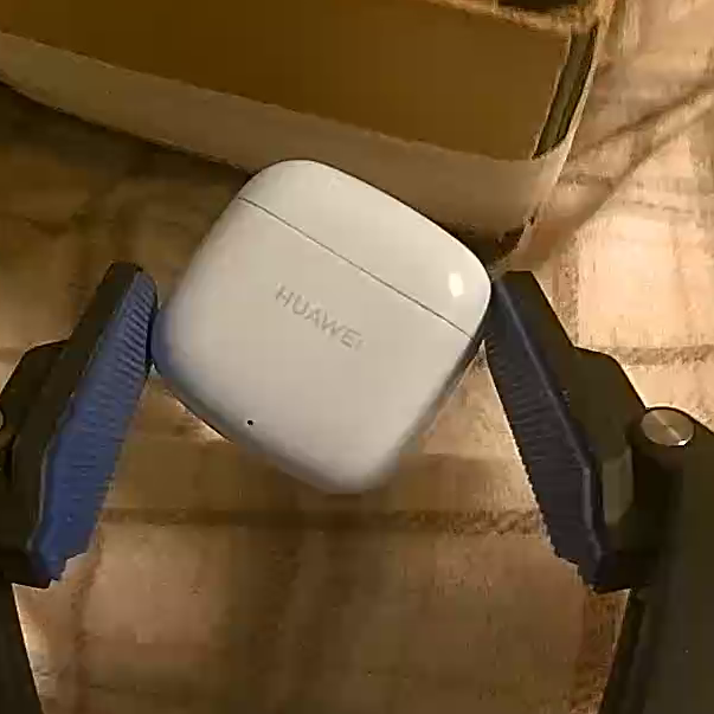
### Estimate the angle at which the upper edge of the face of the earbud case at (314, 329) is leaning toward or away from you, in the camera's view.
7 degrees away

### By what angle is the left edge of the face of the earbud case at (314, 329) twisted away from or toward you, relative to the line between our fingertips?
4 degrees away

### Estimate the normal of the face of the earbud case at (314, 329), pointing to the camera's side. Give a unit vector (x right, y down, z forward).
x=-0.02, y=-0.09, z=-1.00

